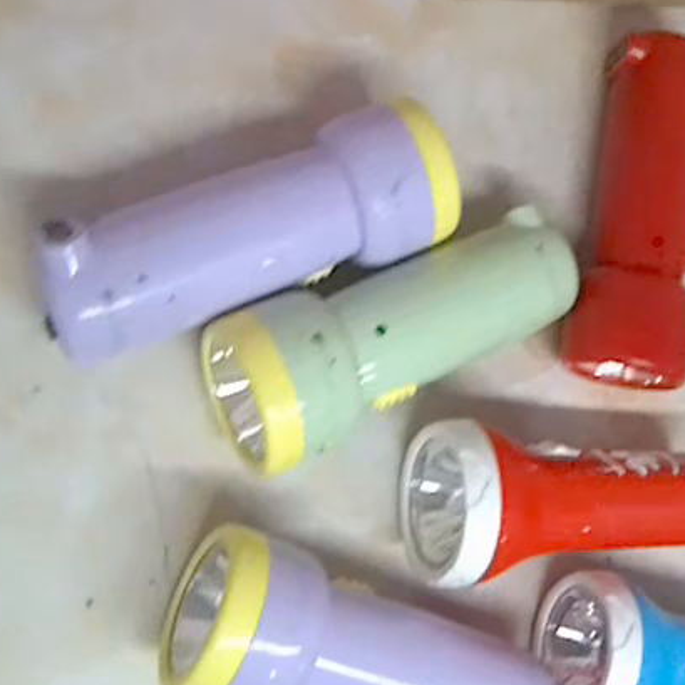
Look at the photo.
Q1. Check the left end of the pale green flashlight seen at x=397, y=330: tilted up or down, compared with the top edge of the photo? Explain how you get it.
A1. Ends: left x=219, y=421; right x=568, y=243
Result: Down

